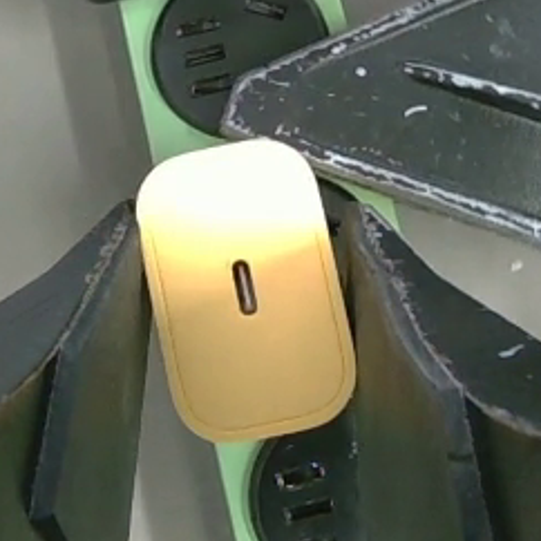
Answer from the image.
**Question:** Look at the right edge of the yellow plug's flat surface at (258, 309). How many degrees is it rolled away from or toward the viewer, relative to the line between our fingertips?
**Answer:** 1 degree away

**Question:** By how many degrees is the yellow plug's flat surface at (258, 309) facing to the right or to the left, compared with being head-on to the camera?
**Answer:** 1 degree right

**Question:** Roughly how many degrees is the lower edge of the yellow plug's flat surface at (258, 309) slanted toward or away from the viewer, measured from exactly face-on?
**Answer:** 5 degrees away

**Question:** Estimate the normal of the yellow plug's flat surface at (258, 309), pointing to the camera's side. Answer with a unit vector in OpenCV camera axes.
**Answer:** (0.03, 0.04, -1.00)

